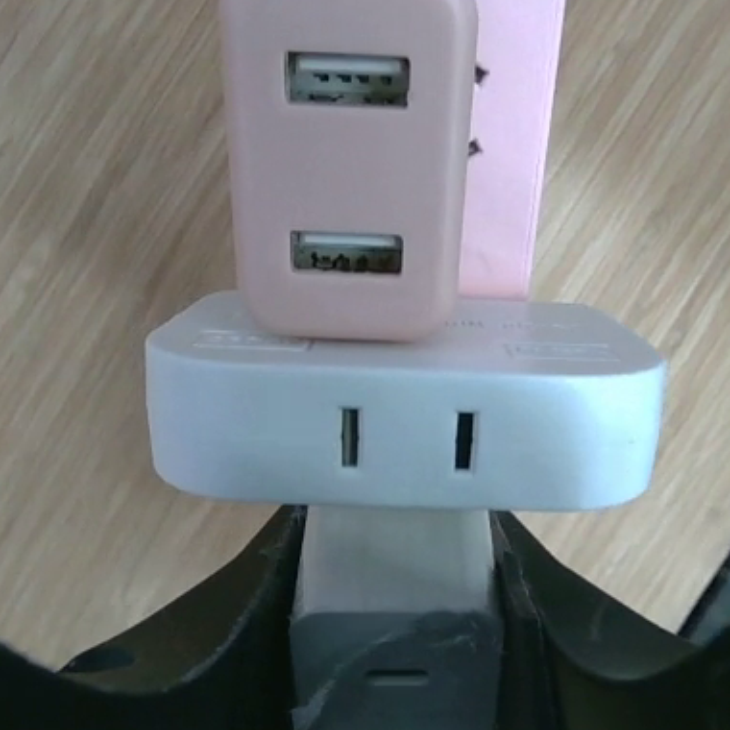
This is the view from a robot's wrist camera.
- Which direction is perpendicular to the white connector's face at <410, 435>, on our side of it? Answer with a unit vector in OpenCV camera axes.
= [-0.05, 0.23, -0.97]
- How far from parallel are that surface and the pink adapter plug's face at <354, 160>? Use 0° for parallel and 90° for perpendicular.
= 10 deg
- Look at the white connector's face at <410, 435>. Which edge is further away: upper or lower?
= lower
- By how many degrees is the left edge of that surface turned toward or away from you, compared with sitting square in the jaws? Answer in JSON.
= {"direction": "none", "degrees": 0}
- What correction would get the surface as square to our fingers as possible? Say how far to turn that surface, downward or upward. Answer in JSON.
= {"turn": "down", "degrees": 32}
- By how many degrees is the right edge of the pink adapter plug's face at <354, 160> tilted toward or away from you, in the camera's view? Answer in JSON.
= {"direction": "toward", "degrees": 5}
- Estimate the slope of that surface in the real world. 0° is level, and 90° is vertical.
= 22 deg
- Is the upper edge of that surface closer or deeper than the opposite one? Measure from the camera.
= closer
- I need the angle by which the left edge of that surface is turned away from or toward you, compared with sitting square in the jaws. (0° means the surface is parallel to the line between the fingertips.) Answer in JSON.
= {"direction": "away", "degrees": 2}
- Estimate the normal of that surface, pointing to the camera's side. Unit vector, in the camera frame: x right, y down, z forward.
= [-0.07, 0.40, -0.91]
